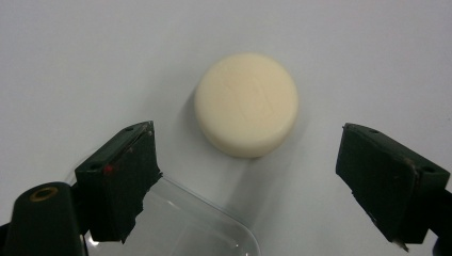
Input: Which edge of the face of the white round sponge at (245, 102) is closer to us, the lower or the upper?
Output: the lower edge
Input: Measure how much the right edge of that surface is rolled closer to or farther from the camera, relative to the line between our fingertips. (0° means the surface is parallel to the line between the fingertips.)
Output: 2 degrees closer to the camera
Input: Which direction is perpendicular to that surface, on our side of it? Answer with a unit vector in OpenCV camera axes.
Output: x=-0.03, y=-0.26, z=-0.96
